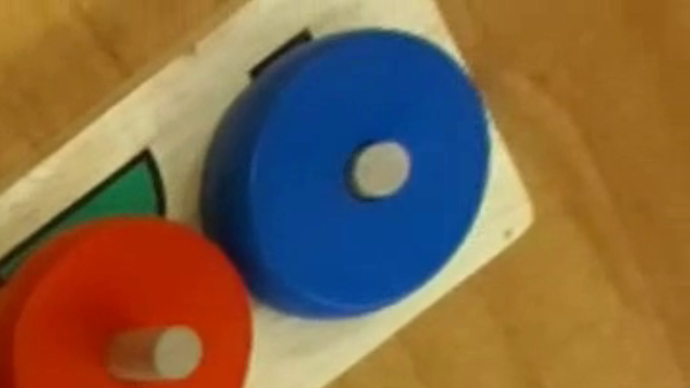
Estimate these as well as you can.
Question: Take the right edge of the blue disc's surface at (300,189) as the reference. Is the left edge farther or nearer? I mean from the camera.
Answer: nearer

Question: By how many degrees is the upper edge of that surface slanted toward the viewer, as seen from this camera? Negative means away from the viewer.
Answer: -6

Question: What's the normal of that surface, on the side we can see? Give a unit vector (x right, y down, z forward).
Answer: (0.55, -0.09, -0.83)

